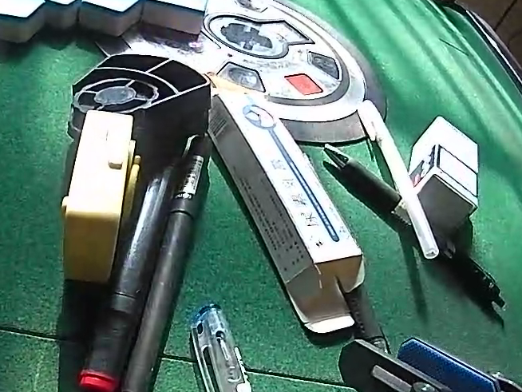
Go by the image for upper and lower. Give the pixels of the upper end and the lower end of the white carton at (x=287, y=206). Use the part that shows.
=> (x=219, y=88) and (x=347, y=328)
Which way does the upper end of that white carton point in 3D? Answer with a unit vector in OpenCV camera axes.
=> [-0.41, -0.79, 0.45]
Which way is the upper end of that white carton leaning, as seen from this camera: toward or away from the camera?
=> away from the camera
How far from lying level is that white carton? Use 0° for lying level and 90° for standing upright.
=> 3°
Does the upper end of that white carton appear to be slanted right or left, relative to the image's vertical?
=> left
